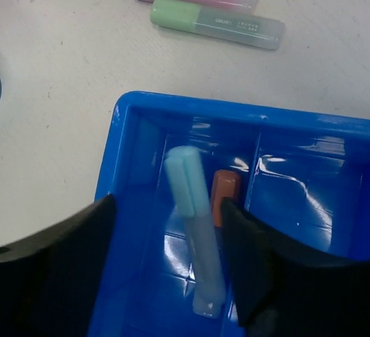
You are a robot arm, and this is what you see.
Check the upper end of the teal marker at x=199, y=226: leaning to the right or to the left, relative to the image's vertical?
to the left
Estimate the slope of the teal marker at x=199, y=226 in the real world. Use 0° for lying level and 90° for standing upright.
15°
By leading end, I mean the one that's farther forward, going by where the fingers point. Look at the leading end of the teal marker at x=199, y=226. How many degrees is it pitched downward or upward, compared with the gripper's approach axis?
48° upward
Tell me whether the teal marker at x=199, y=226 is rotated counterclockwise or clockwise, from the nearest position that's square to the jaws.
counterclockwise
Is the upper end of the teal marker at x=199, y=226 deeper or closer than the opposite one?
closer
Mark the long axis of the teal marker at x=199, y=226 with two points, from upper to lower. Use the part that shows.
x=182, y=145 and x=217, y=317
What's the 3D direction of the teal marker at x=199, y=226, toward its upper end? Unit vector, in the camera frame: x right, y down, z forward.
x=-0.20, y=-0.97, z=-0.14
